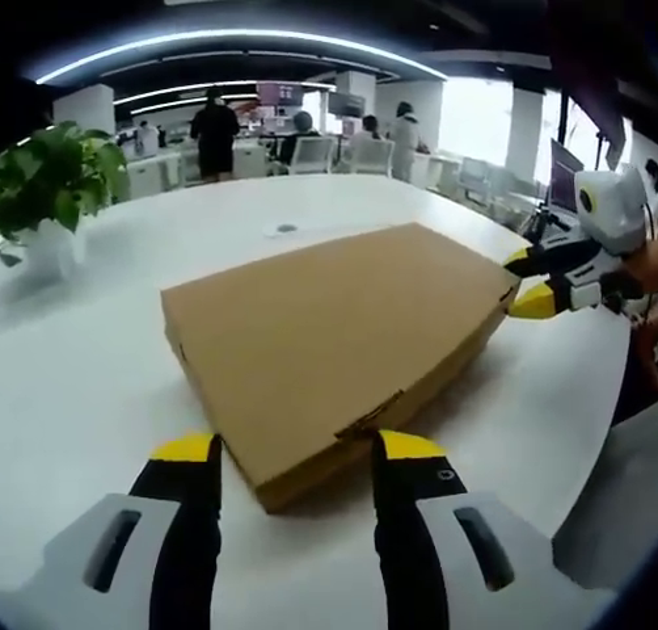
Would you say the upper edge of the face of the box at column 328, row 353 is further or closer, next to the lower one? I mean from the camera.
Further.
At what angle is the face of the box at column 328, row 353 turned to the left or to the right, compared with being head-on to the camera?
8° right.
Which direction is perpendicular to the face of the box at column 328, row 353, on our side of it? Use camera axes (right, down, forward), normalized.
(0.10, -0.77, -0.63)
